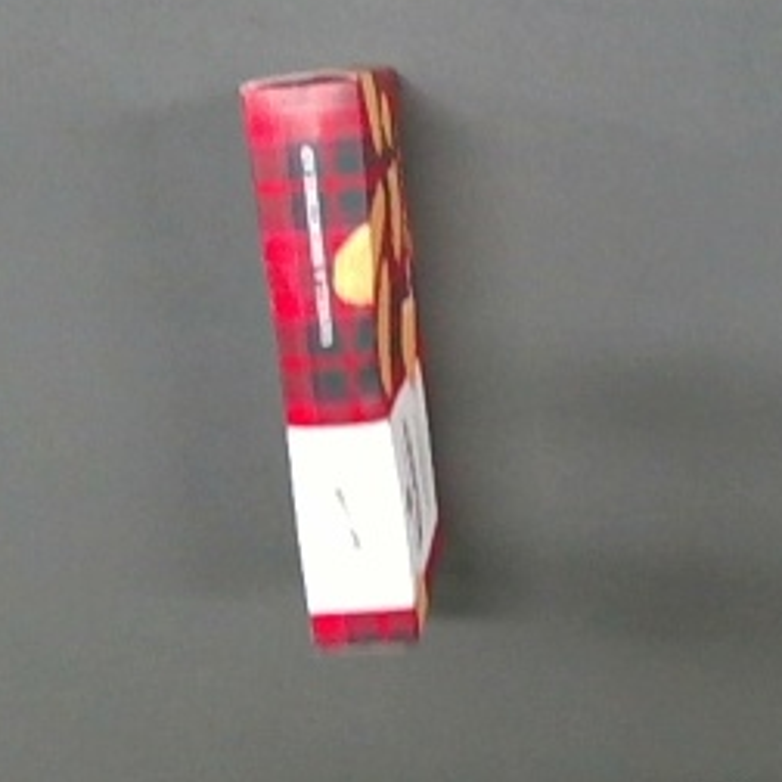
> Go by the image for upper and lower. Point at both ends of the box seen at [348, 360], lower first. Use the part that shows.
[385, 641] and [311, 72]
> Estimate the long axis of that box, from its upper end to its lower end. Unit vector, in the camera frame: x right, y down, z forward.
(0.11, 0.96, 0.27)
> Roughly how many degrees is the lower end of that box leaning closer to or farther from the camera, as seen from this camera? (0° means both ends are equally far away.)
15 degrees farther from the camera
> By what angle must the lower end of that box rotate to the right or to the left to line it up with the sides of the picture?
turn it 7 degrees to the left
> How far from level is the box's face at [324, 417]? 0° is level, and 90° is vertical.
1 degree
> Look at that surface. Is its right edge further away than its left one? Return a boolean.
false
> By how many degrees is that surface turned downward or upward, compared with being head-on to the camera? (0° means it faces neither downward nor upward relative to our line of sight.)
17 degrees downward
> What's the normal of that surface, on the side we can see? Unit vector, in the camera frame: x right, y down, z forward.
(-0.08, 0.28, -0.96)
